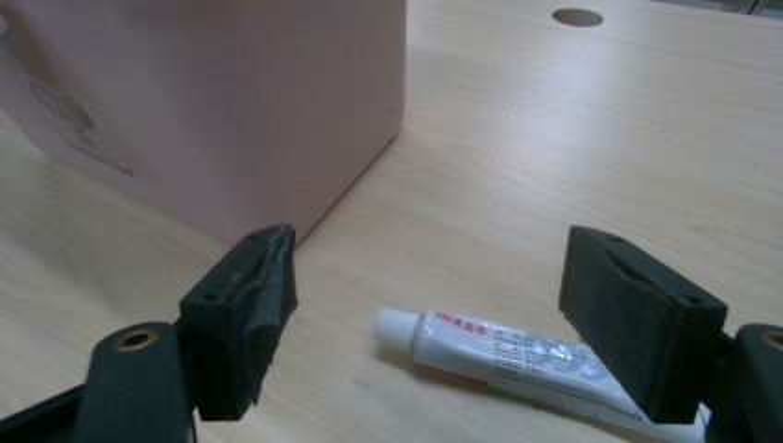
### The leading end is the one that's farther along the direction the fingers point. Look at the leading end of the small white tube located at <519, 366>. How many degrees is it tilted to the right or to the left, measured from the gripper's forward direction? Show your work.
Ends: left <379, 315>; right <706, 435>
Axis, right to left (right, down, forward): x=-0.93, y=-0.29, z=0.23
Fingers: x=-0.01, y=-0.31, z=0.95
Result: Left by 71°

